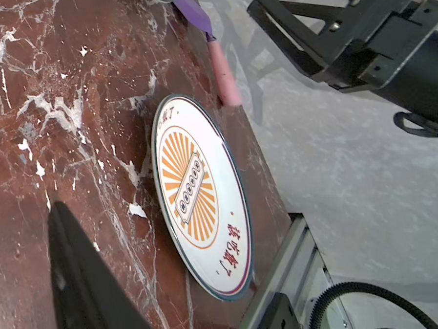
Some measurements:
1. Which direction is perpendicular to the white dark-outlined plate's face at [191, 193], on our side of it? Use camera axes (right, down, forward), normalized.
[0.91, -0.17, -0.38]
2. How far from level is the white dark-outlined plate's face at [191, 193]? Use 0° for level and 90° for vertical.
0 degrees.
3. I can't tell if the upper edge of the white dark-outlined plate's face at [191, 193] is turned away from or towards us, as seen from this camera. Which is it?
Away.
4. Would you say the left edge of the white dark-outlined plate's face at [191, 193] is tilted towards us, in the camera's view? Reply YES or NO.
YES
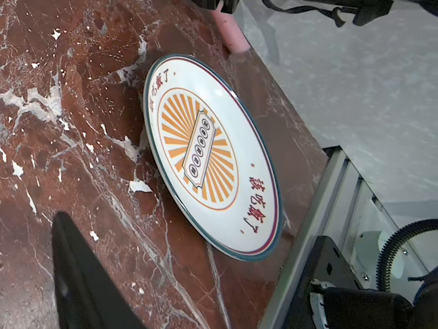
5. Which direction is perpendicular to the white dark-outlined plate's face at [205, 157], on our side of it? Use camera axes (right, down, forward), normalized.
[0.84, -0.23, -0.50]
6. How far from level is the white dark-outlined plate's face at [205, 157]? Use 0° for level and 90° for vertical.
1 degree.
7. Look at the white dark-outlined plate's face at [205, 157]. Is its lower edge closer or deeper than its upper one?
Closer.
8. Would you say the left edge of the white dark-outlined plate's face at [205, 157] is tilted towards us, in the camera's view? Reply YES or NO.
YES
